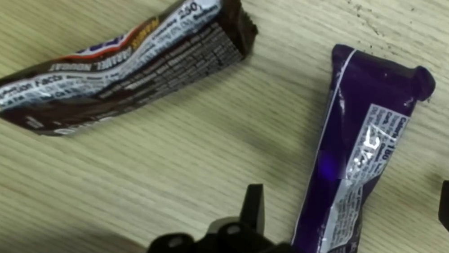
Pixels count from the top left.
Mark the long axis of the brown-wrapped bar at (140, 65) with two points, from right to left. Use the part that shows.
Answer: (252, 18) and (4, 121)
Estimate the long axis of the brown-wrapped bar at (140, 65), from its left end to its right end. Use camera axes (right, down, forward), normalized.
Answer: [0.89, -0.34, -0.31]
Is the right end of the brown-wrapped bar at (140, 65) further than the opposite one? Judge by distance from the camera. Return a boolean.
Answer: false
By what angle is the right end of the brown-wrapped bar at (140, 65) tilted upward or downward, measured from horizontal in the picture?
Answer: up by 23 degrees
